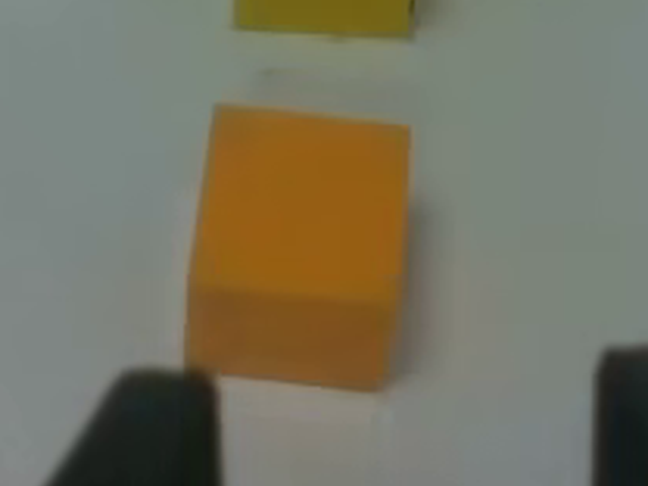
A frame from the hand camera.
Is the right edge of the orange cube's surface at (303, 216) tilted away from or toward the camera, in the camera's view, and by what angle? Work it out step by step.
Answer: Normal (right, down, forward): x=0.08, y=-0.48, z=-0.87
Result: Away by 5 degrees.
